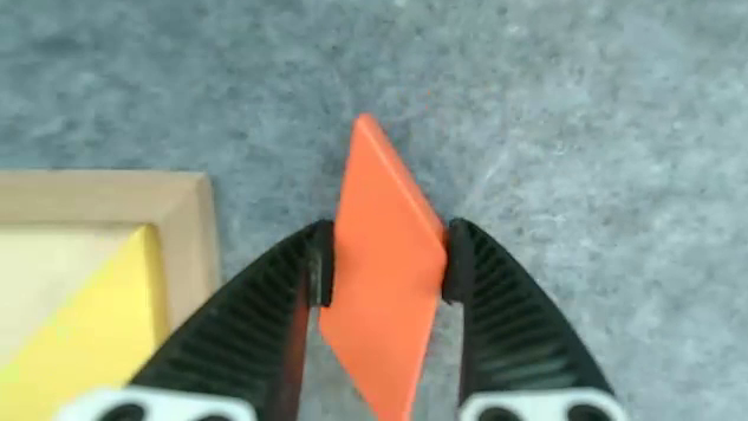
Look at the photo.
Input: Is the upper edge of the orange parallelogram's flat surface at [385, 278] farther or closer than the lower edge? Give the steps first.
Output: Normal (right, down, forward): x=-0.32, y=0.41, z=-0.85
Result: closer
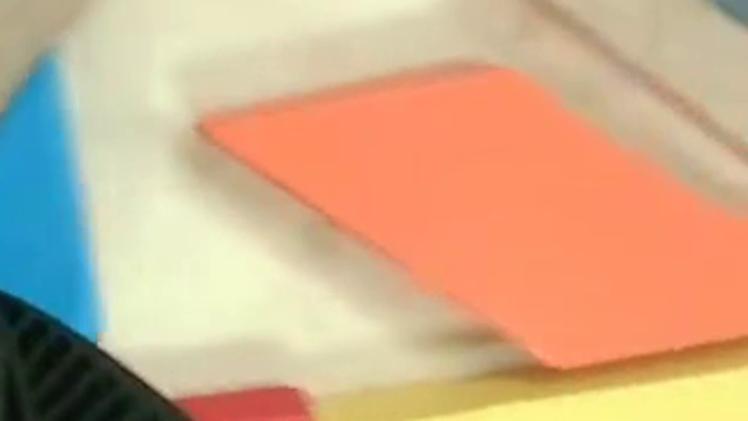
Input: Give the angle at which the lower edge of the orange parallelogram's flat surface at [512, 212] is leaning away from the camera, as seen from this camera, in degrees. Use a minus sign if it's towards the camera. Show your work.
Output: Normal (right, down, forward): x=0.27, y=0.23, z=-0.93
Result: 14
